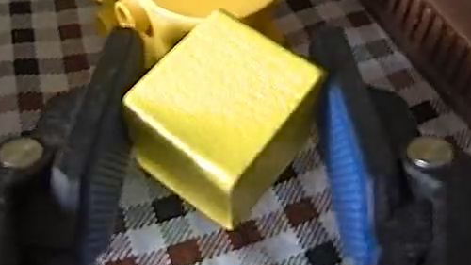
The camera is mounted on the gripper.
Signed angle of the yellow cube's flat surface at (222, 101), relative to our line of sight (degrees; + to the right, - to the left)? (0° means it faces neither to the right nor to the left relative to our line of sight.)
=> -1
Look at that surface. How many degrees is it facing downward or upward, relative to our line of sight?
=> 28° upward.
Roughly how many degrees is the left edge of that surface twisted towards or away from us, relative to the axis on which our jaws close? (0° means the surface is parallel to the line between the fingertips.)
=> 2° away from us.
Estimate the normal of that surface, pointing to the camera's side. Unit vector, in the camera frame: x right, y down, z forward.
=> [0.00, -0.42, -0.91]
